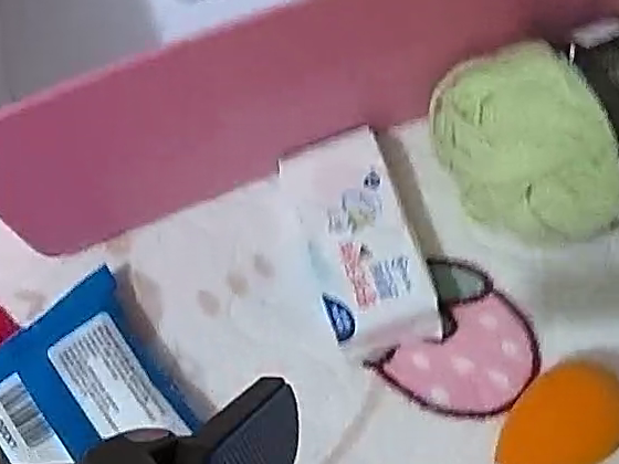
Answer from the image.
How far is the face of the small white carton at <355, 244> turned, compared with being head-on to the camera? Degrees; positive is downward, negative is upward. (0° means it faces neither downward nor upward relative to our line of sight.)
-20
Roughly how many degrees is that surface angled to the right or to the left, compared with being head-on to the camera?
3° left
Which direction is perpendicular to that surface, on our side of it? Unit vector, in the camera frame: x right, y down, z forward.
(-0.10, -0.35, -0.93)
